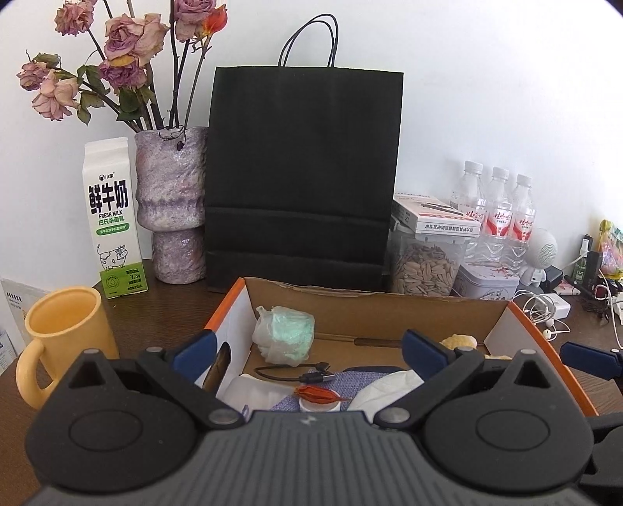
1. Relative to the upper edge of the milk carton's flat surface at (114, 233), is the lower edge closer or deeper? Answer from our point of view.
deeper
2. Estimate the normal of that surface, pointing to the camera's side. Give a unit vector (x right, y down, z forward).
x=0.58, y=0.32, z=-0.75
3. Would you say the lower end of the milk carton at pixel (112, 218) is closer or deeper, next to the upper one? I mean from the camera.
deeper
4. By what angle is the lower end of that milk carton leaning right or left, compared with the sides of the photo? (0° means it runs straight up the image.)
right by 9°
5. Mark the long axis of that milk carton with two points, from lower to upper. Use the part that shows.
(129, 295) and (105, 139)
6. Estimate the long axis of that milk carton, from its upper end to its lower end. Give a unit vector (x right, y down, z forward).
x=-0.01, y=0.93, z=0.36
